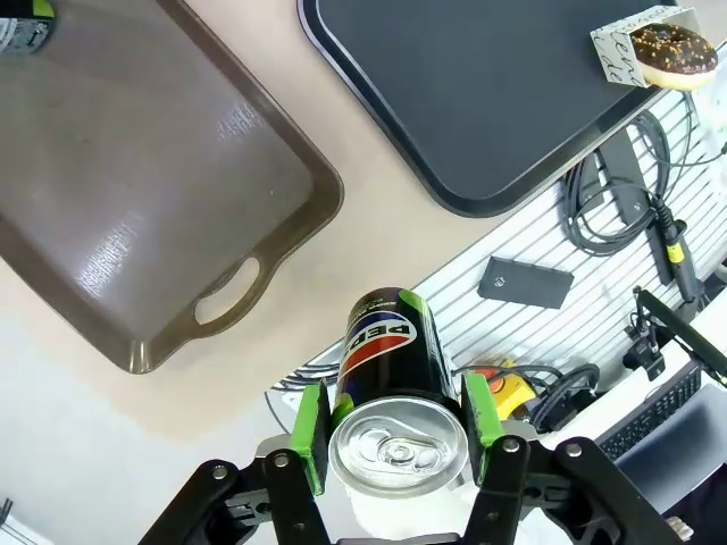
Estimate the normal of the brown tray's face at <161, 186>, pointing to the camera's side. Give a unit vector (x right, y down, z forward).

[0.14, 0.46, -0.88]

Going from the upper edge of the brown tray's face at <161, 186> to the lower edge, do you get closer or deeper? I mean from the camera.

Deeper

